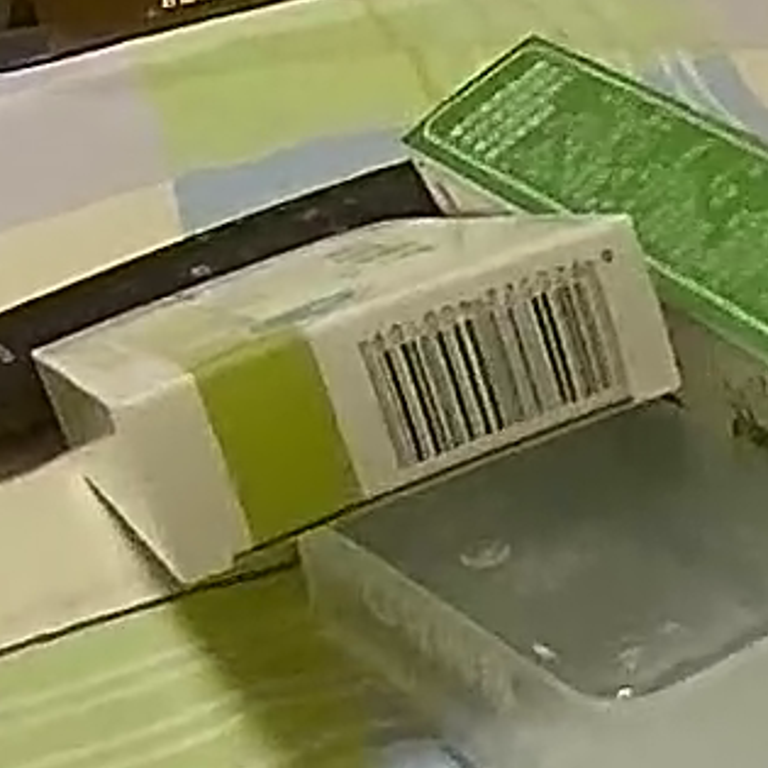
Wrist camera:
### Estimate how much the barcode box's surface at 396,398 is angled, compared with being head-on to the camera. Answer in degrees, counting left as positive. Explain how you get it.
Normal (right, down, forward): x=0.26, y=0.04, z=-0.97
Result: -15

